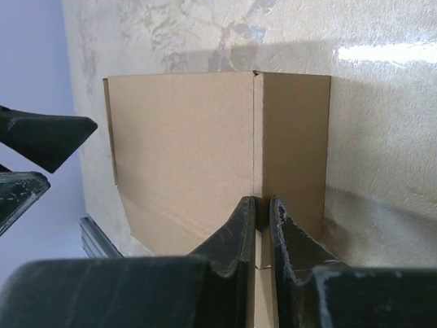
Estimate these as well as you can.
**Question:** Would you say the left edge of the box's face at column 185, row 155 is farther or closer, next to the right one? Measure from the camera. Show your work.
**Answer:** Normal (right, down, forward): [-0.82, 0.18, -0.55]
Result: farther

